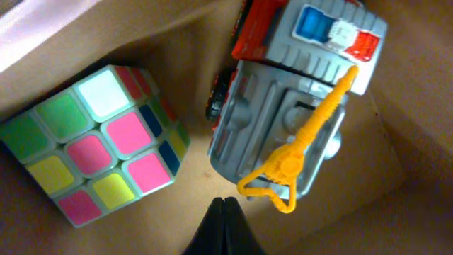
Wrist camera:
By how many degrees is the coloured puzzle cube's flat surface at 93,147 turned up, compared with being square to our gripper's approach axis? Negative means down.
11
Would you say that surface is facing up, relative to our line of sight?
Nope
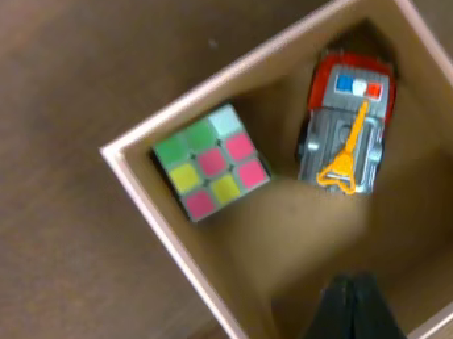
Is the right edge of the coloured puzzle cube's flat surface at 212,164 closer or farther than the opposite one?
Closer
